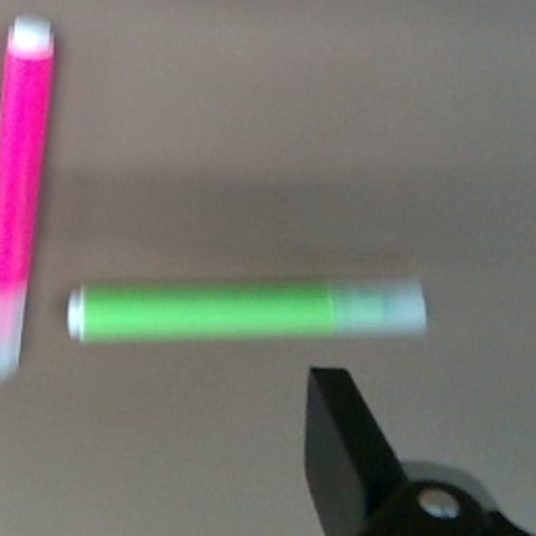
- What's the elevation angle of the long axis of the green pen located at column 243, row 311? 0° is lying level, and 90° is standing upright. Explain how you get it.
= Ends: left column 69, row 316; right column 425, row 305
Axis, right to left (right, down, forward): x=-0.98, y=0.05, z=-0.17
Up: x=0.17, y=0.50, z=-0.85
Result: 0°.
